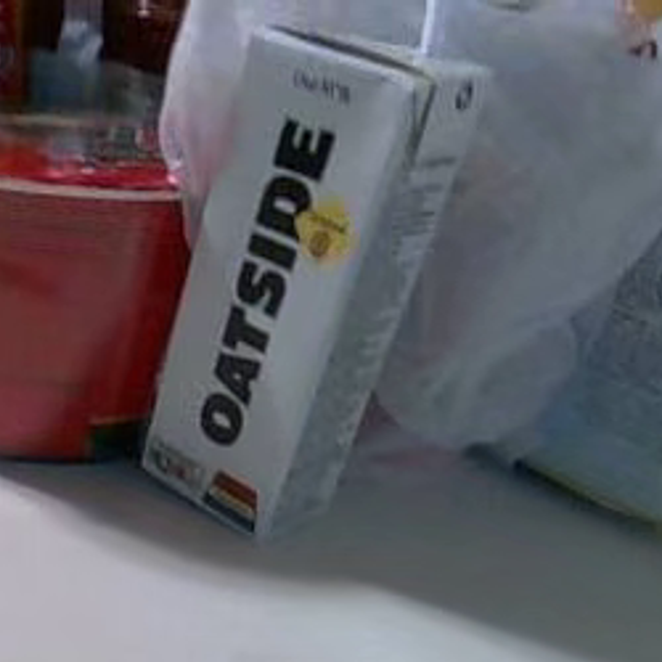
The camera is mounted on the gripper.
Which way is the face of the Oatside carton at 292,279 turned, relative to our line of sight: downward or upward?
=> downward
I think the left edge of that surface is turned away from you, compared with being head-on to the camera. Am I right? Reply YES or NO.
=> YES
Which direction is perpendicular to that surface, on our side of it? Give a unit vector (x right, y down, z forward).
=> x=-0.49, y=0.18, z=-0.85
